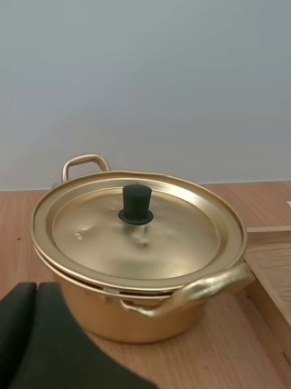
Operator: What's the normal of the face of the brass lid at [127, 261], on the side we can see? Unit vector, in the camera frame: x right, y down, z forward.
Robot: x=0.06, y=-0.88, z=-0.48
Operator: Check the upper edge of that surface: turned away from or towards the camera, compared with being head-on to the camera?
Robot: away
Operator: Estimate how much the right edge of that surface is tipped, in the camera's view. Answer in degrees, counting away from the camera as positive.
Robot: 4
